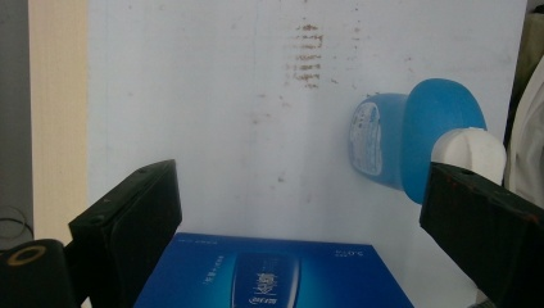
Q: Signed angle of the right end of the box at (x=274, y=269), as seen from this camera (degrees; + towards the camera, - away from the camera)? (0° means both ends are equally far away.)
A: -5
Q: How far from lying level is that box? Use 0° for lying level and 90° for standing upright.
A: 4 degrees
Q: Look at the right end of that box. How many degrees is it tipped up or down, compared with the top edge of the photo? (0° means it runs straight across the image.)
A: 2 degrees down
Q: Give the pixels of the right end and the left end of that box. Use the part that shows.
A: (x=407, y=273) and (x=142, y=264)
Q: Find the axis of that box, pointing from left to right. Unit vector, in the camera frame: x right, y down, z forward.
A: x=1.00, y=0.06, z=0.05
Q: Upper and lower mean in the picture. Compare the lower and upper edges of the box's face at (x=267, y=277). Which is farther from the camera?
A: upper
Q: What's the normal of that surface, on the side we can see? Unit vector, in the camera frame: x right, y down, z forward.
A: x=0.06, y=-0.99, z=-0.11
